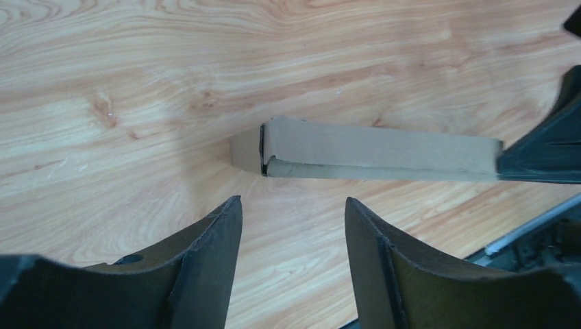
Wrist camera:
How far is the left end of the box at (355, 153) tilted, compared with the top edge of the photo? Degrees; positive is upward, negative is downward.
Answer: 3
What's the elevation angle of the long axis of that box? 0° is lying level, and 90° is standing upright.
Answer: 1 degree
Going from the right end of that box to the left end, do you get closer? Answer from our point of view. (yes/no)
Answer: Yes
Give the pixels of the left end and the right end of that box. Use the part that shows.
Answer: (230, 147) and (501, 160)
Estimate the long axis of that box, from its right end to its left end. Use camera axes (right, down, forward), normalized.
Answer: x=-0.94, y=-0.03, z=-0.33
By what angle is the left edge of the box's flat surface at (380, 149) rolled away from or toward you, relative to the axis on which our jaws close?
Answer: Toward by 21 degrees
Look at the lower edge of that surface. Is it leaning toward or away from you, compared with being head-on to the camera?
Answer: Toward
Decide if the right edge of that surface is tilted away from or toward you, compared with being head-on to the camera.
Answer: Away
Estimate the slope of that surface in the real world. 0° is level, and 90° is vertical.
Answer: 7 degrees
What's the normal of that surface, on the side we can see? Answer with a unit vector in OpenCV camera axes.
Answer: x=0.35, y=-0.19, z=-0.92
